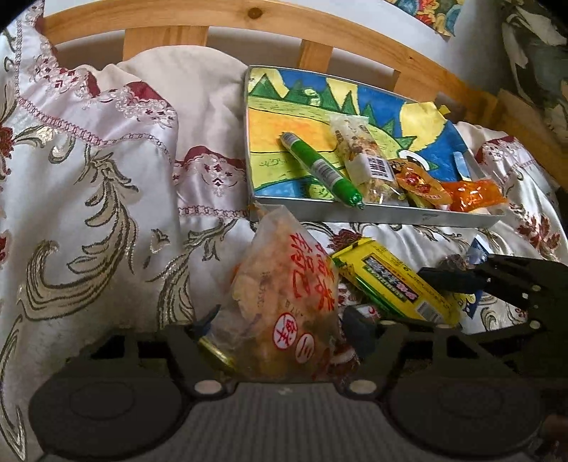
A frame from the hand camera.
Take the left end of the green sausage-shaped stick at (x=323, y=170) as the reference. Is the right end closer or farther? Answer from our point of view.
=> Closer
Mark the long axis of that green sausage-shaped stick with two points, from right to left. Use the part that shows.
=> (x=362, y=208) and (x=281, y=134)
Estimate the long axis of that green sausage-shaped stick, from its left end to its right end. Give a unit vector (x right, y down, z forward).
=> (0.41, 0.63, -0.66)
